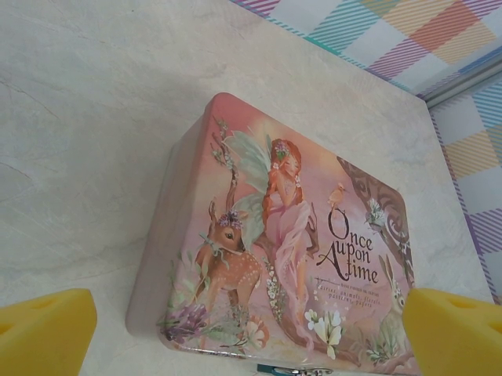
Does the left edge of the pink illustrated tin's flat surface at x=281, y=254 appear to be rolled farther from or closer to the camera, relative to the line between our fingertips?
closer
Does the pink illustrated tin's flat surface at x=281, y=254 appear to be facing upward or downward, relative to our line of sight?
up
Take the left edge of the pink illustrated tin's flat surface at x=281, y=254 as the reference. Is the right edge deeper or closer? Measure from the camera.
deeper
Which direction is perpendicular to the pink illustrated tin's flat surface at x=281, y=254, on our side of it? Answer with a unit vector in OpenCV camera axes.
(0.58, -0.32, -0.75)
